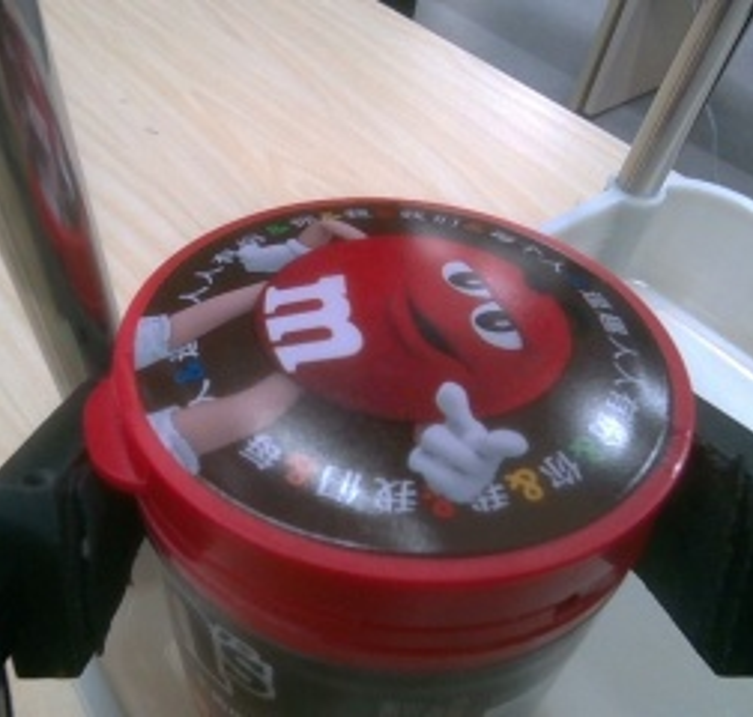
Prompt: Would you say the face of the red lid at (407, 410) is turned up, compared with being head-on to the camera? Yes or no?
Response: yes

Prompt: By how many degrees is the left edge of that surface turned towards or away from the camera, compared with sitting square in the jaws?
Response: 3° towards the camera

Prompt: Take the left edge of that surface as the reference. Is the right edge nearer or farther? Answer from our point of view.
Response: farther

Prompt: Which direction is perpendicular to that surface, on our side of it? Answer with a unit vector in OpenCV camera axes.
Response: x=0.13, y=-0.70, z=-0.71

